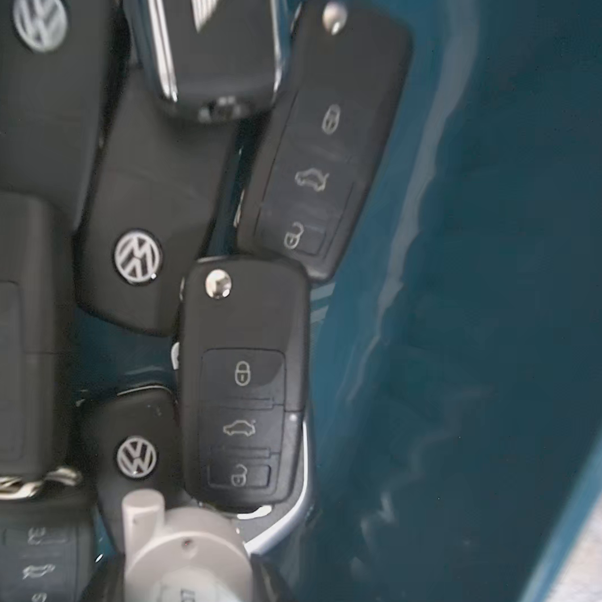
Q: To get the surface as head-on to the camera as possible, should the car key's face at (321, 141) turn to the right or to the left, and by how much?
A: turn it to the left by 19 degrees
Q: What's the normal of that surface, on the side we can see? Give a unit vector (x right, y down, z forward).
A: [0.30, 0.05, -0.95]
